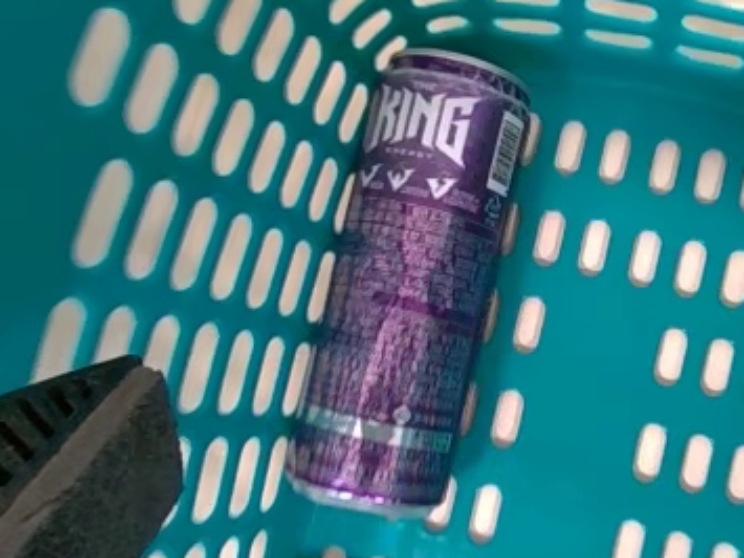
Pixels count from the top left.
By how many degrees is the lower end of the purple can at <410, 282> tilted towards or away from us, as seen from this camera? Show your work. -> Ends: lower <361, 510>; upper <460, 54>
Axis, upper to lower (right, down, forward): x=-0.21, y=0.98, z=-0.03
Result: 2° towards
